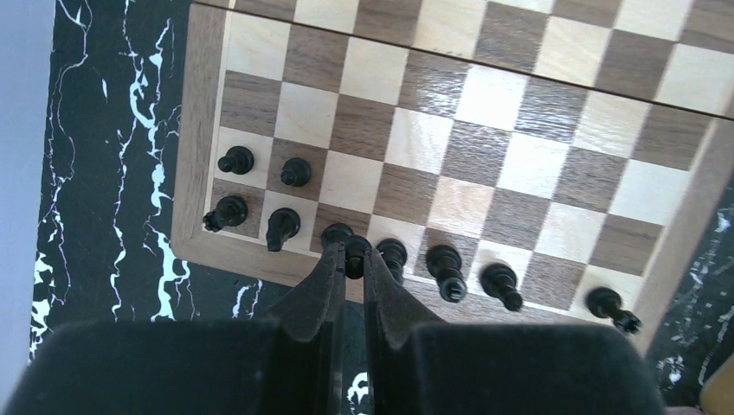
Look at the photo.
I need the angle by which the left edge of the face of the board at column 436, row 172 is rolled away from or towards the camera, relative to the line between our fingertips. 5 degrees away from the camera.
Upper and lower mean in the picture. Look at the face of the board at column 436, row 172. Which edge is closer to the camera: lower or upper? The upper edge.
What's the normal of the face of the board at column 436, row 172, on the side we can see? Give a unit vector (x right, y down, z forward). x=-0.07, y=0.24, z=-0.97
